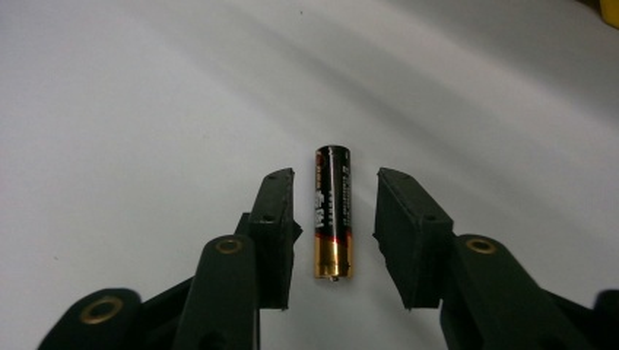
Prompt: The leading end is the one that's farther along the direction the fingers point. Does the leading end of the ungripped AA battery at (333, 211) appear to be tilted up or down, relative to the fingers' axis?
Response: up

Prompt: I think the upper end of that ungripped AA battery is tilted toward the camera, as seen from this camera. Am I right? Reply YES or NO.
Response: NO

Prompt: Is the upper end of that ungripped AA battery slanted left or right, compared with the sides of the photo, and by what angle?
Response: 1 deg left

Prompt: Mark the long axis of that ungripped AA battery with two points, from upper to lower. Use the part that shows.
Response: (332, 145) and (334, 280)

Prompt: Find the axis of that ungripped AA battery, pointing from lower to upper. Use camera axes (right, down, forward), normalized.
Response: x=0.01, y=-0.94, z=0.34

